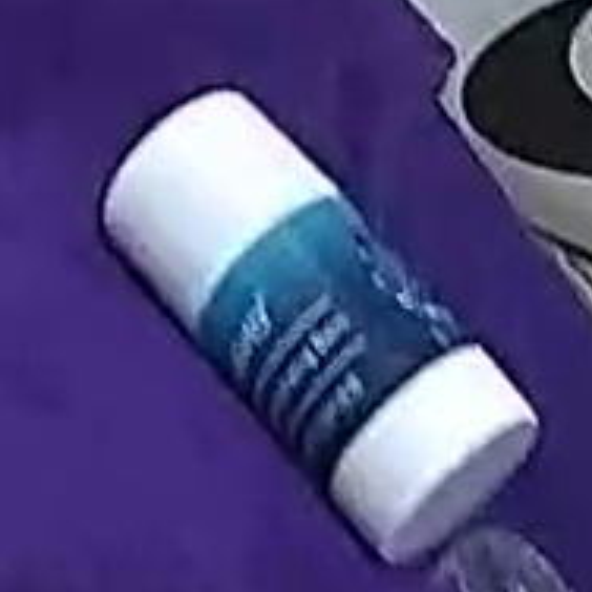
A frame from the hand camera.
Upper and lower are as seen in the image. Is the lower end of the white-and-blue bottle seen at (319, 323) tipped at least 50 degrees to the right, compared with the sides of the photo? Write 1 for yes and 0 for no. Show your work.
Ends: lower (481, 526); upper (148, 129)
Result: 0

